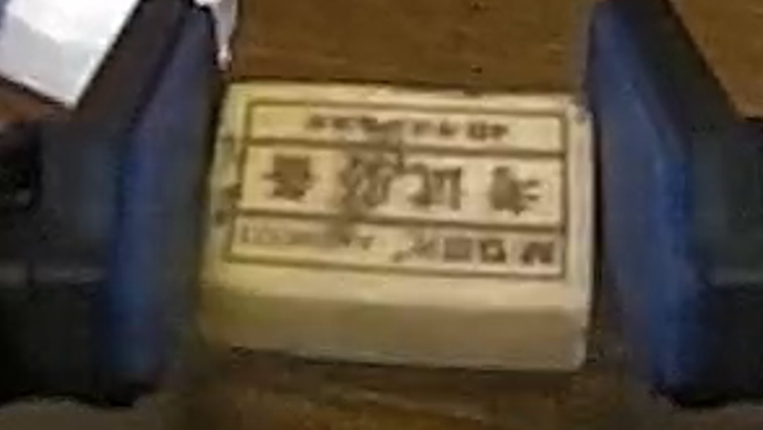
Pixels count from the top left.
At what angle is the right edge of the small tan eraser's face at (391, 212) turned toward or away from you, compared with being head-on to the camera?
Toward by 1 deg
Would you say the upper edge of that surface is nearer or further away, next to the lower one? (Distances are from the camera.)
Further away
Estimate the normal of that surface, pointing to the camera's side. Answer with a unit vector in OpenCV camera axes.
(-0.01, -0.68, -0.73)
